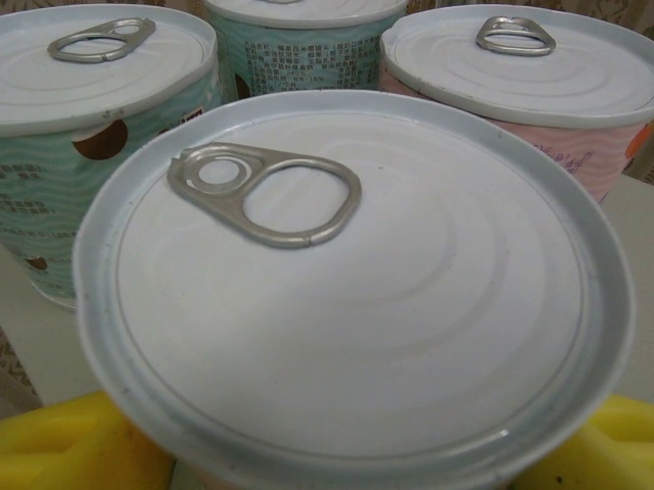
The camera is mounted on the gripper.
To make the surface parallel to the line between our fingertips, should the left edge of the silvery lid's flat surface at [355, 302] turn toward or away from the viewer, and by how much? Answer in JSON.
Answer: {"turn": "away", "degrees": 3}
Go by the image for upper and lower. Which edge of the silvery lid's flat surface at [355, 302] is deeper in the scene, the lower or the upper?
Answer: The upper edge
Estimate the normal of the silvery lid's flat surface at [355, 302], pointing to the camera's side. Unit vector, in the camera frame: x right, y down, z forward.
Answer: x=0.03, y=-0.67, z=-0.74
